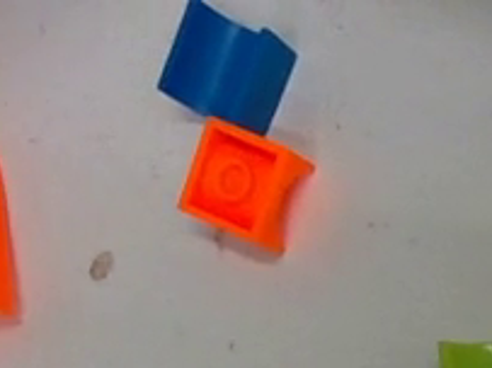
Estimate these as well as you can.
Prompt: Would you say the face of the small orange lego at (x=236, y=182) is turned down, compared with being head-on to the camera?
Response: No

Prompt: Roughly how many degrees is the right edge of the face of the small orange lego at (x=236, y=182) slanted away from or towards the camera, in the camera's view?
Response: 27 degrees towards the camera

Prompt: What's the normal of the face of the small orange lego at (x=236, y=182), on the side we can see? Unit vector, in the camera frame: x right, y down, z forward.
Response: [-0.44, -0.24, -0.87]

